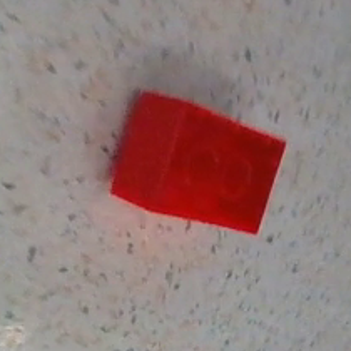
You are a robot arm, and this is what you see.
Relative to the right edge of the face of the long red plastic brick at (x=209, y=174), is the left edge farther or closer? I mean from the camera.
closer
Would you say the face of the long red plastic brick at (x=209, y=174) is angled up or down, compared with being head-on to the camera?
down
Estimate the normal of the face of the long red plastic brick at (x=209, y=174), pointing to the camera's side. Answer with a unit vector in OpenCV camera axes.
[0.66, 0.28, -0.70]
